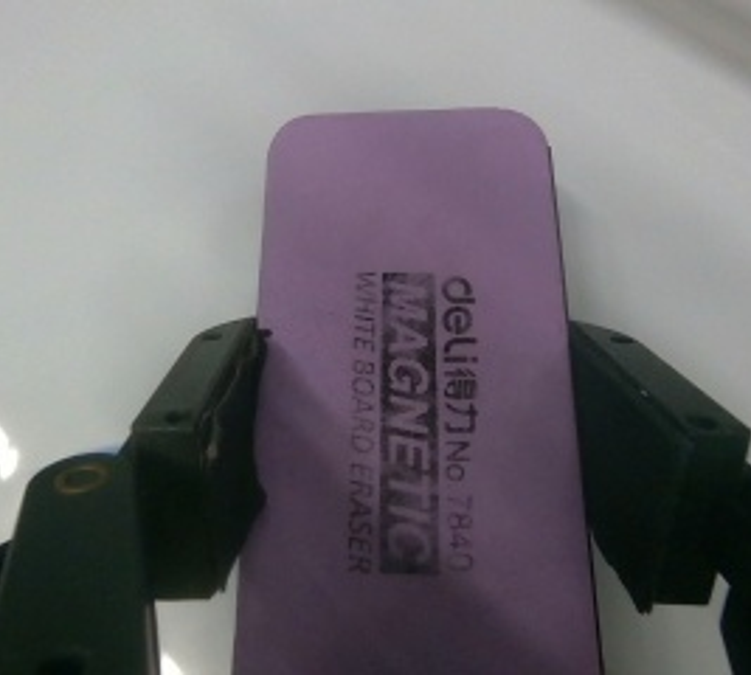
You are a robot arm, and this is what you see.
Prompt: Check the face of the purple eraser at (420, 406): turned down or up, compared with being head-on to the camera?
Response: Up

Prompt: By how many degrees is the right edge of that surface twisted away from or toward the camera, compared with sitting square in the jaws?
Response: 6° toward the camera

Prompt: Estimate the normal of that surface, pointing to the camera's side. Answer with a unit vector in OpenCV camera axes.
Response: x=-0.05, y=-0.26, z=-0.97

